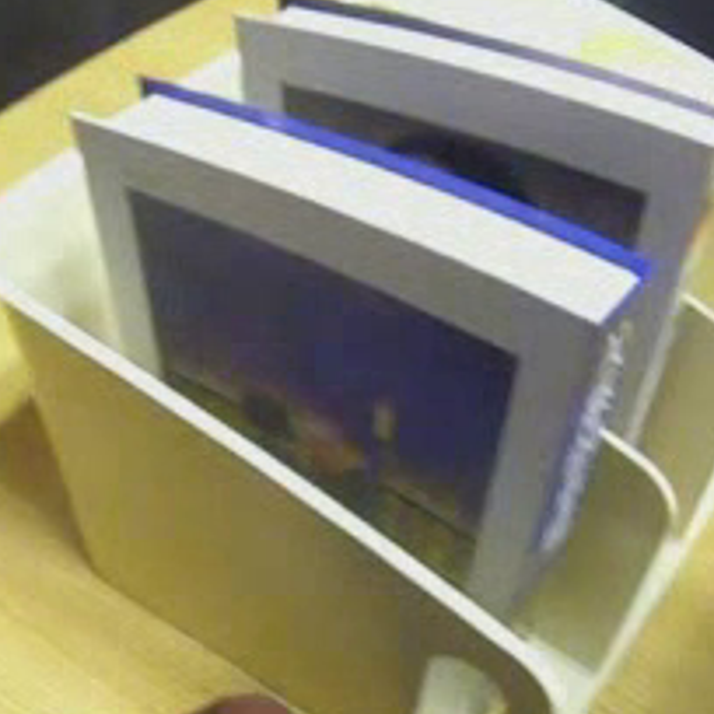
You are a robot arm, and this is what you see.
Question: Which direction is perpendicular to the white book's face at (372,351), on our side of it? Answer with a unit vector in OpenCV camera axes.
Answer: (-0.59, 0.50, -0.63)

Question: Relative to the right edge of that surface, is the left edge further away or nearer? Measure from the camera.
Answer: Further away.

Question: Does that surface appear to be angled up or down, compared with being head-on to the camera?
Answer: Down.

